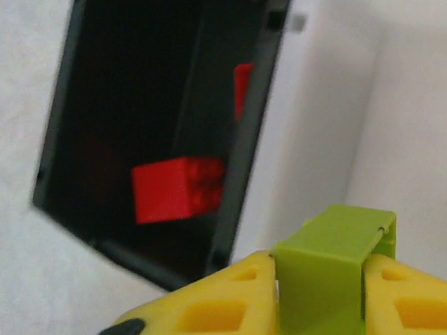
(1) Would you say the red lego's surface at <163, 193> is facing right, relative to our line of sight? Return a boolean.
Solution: false
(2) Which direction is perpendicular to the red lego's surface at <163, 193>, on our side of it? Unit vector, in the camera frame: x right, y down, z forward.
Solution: [-0.59, 0.05, -0.80]
